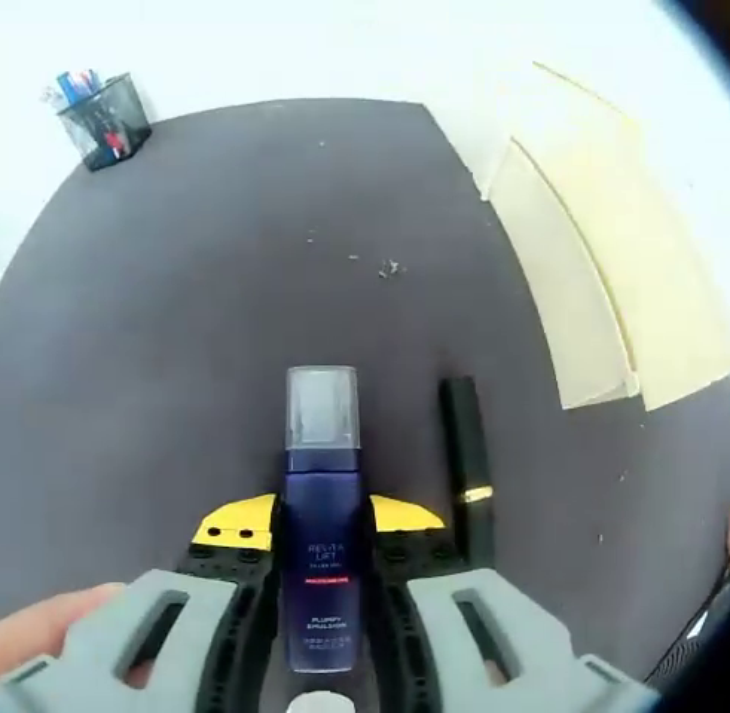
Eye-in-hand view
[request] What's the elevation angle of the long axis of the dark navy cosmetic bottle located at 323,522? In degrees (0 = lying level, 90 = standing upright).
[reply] 2 degrees
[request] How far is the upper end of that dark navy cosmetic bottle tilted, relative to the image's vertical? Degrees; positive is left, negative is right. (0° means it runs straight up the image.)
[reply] -1
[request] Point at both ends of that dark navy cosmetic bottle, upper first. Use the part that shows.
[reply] 325,367 and 318,672
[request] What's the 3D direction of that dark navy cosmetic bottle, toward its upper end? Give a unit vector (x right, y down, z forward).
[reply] x=-0.04, y=-0.93, z=0.37
